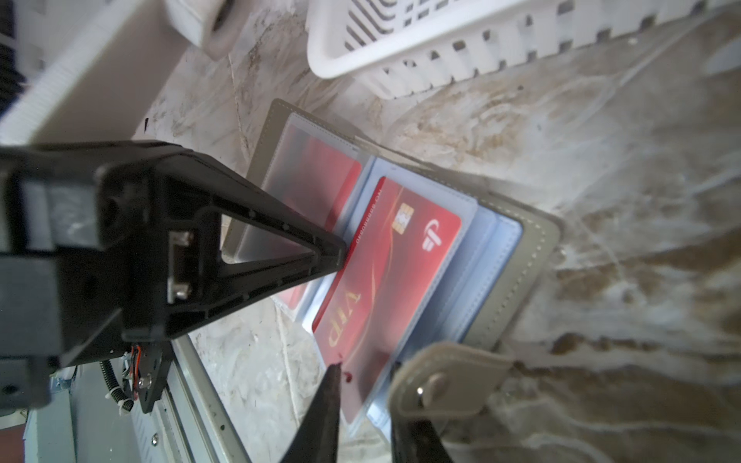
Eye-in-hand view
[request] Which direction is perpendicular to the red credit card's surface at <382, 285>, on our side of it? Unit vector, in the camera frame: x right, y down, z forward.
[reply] [-0.66, -0.20, -0.72]
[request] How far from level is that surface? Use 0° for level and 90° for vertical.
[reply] 8 degrees
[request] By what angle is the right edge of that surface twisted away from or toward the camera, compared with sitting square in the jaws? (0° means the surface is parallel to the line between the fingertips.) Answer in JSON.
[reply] {"direction": "toward", "degrees": 42}
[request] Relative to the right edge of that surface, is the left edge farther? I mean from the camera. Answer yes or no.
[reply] yes
